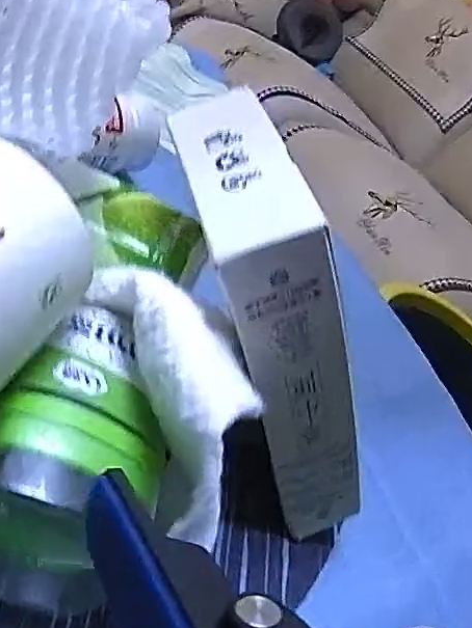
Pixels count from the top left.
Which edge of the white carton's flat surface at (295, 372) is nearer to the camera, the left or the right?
left
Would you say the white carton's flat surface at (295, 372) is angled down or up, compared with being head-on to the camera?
down
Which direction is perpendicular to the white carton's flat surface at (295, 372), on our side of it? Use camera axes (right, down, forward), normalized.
x=0.24, y=0.54, z=-0.81
